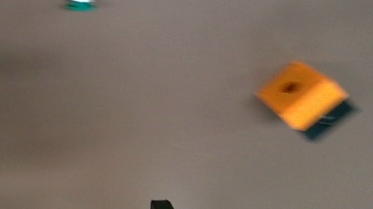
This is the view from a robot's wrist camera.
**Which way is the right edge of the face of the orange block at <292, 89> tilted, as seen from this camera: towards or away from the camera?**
Towards.

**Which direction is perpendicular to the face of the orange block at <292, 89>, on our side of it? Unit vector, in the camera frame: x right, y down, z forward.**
(-0.64, -0.57, -0.51)

